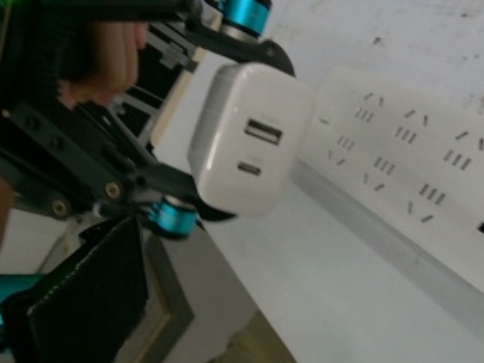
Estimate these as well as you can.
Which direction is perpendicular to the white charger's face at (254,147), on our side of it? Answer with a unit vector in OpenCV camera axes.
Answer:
x=0.14, y=0.29, z=-0.94
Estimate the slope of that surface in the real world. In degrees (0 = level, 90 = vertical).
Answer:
68°
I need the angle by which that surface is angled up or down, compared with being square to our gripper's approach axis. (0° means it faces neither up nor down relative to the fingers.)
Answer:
down by 3°
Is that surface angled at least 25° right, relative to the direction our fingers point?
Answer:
nope
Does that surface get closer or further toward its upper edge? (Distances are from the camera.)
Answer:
closer
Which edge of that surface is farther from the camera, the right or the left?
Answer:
the right edge
